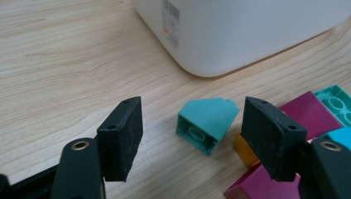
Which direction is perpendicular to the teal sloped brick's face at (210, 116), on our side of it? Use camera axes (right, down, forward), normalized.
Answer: x=0.06, y=-0.57, z=-0.82
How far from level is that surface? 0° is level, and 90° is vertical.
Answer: 1 degree
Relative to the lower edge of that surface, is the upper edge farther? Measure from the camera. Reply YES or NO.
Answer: YES
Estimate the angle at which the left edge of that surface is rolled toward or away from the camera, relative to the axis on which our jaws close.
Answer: toward the camera by 4 degrees
